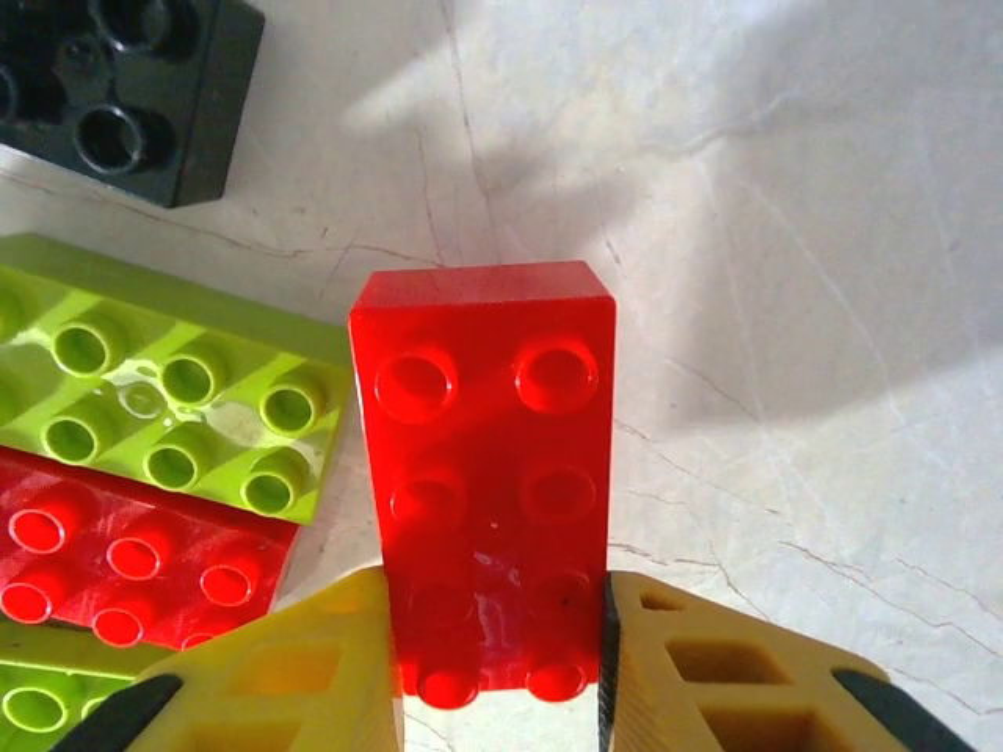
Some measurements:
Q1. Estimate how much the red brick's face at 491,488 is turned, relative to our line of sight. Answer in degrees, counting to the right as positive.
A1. 2

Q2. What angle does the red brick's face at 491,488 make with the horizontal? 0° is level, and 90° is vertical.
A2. 0 degrees

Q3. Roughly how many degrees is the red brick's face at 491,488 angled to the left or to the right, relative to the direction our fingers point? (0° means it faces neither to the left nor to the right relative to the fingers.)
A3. Right by 2 degrees

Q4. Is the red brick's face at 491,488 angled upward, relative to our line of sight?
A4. No

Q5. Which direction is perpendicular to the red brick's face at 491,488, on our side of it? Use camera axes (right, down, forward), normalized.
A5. [0.04, 0.35, -0.93]

